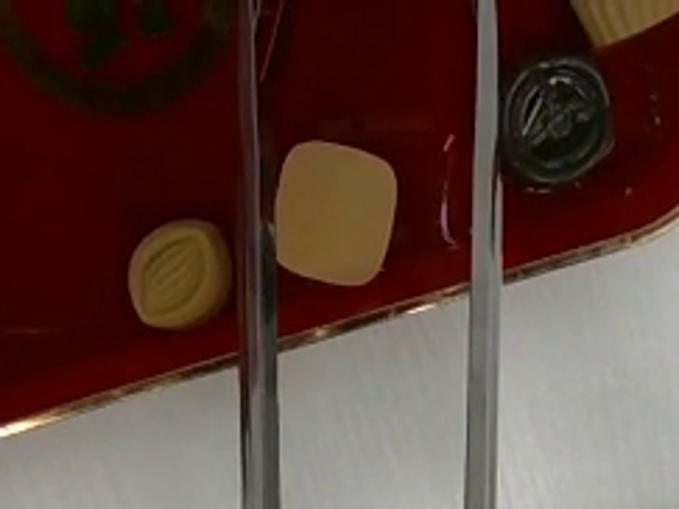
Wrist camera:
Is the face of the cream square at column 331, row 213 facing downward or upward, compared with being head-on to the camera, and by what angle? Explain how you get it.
Normal (right, down, forward): [-0.04, 0.05, -1.00]
Result: 1 deg downward.
